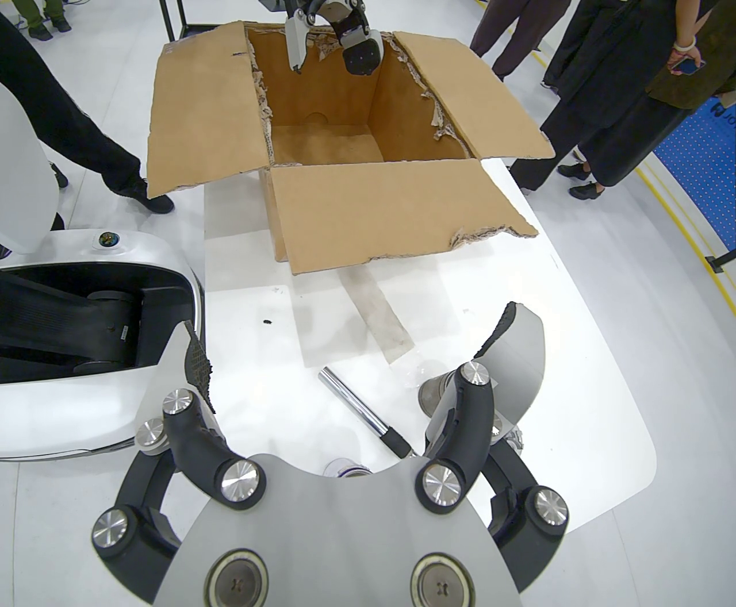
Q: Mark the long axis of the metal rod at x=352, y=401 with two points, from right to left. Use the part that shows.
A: x=386, y=433 and x=320, y=371
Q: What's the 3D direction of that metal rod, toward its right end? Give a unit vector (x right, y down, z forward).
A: (0.75, 0.65, -0.12)
